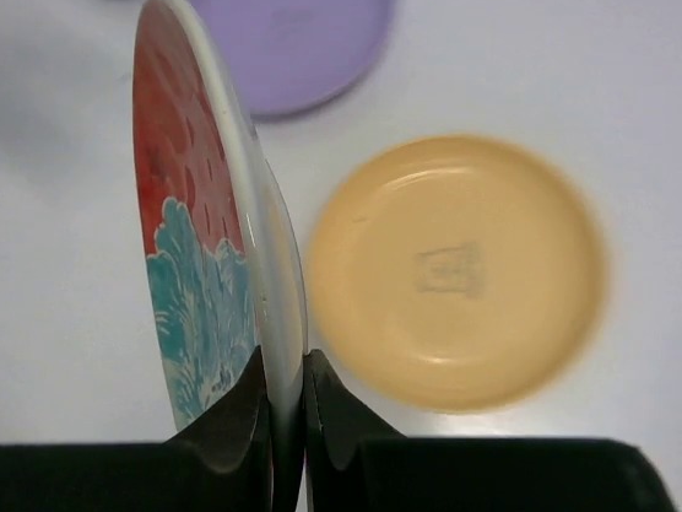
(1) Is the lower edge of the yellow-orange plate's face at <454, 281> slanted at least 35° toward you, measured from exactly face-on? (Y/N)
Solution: N
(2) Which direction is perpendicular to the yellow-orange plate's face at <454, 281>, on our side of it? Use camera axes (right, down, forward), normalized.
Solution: [-0.15, -0.31, -0.94]
